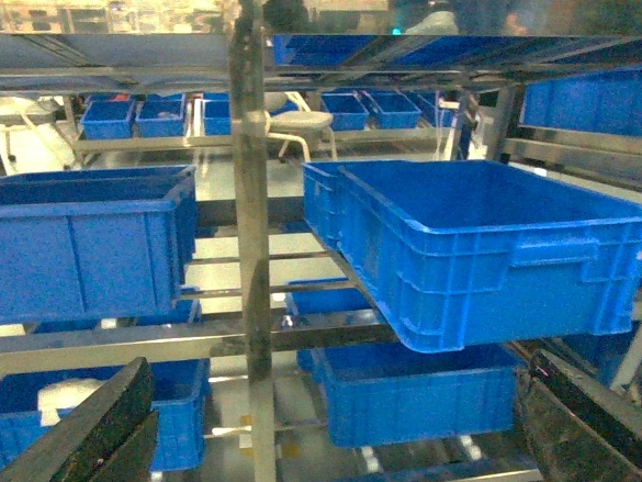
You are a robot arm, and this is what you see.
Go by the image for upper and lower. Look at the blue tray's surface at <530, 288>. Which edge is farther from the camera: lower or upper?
Lower.

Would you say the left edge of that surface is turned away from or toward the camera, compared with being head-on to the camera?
Toward.

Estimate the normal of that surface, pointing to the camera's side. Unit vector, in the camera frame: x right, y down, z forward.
x=0.19, y=0.38, z=-0.90

